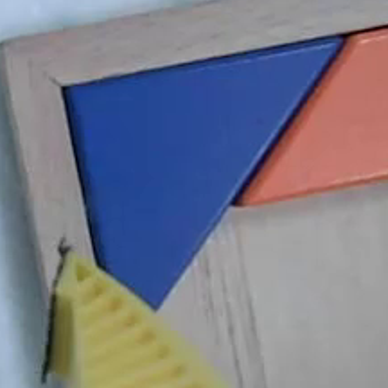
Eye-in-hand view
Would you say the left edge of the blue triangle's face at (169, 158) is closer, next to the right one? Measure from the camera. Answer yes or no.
Yes.
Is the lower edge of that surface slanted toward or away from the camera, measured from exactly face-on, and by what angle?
0°.
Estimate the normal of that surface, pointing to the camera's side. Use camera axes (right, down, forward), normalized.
[0.26, 0.04, -0.97]
